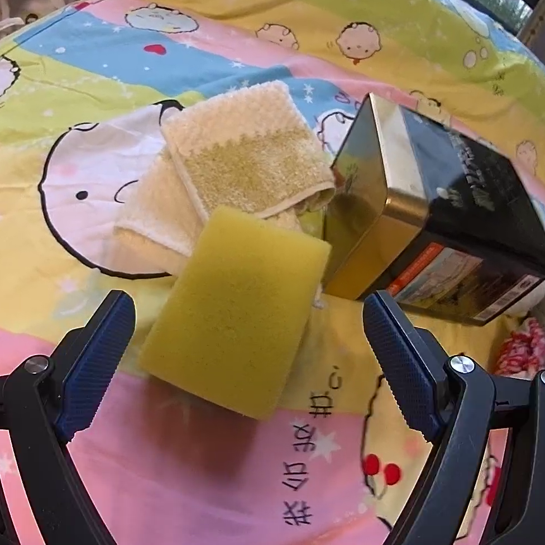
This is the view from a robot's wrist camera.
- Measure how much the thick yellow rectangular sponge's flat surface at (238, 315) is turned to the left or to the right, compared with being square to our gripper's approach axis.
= right by 6°
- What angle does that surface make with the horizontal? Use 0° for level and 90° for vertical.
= 17°
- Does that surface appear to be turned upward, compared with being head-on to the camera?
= yes
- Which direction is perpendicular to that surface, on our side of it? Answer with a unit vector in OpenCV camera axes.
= (0.16, -0.30, -0.94)
